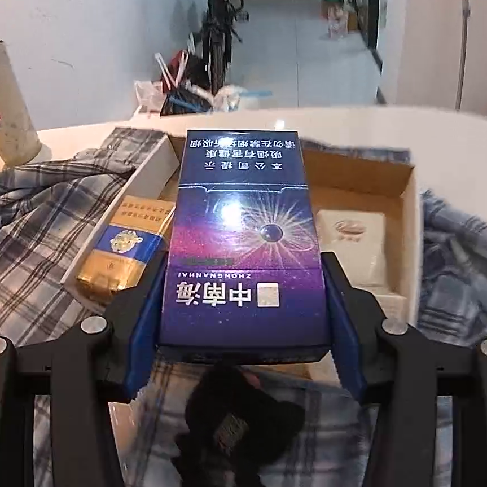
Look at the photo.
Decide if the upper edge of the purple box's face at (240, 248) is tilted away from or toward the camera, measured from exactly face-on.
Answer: away
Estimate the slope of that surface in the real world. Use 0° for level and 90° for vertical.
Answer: 8°
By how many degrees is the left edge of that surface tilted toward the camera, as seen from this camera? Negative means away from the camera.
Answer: 2
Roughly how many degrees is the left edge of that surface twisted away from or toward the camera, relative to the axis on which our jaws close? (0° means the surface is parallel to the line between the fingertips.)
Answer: 1° toward
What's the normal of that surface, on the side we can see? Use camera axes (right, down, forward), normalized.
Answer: x=0.03, y=-0.54, z=-0.84
